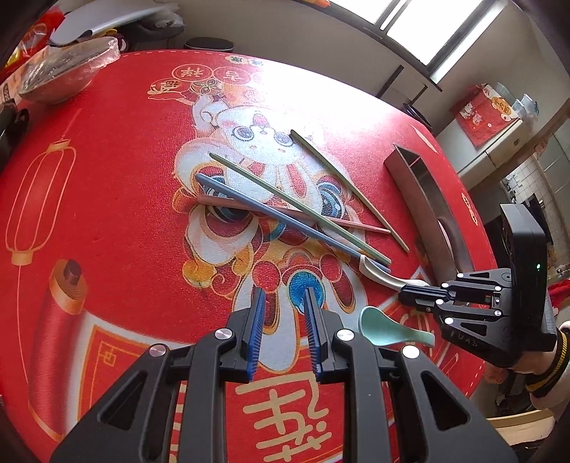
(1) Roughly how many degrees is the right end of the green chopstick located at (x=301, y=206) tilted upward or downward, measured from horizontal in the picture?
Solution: Downward by 32 deg.
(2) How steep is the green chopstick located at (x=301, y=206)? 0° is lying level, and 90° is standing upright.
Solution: 1 deg.
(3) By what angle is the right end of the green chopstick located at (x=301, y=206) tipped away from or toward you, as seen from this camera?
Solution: Away from me by 7 deg.
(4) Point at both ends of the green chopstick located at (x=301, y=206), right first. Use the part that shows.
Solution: (x=390, y=264) and (x=209, y=153)
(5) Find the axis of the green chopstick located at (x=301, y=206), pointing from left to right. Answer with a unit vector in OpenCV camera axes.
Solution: (0.85, 0.51, 0.09)
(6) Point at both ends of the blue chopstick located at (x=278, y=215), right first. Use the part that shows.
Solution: (x=360, y=257) and (x=194, y=175)
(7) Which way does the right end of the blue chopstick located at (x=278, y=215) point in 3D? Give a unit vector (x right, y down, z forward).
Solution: (0.88, 0.42, 0.23)
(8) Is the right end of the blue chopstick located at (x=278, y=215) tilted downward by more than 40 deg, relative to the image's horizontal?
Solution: No.
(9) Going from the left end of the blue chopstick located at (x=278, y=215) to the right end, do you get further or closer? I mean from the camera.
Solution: Further.
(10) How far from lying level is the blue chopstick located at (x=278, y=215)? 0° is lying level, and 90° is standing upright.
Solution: 3 deg.
